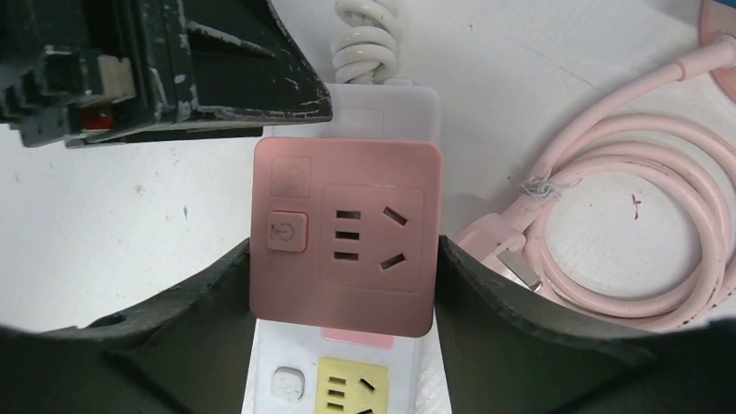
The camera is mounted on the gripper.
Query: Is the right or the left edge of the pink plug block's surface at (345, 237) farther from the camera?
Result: The left edge
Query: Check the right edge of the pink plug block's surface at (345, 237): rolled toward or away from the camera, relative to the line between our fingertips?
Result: Toward the camera
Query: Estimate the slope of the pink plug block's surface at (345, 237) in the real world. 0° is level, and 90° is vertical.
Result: 3 deg
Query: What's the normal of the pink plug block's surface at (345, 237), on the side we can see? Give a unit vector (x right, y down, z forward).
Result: [-0.11, 0.06, -0.99]
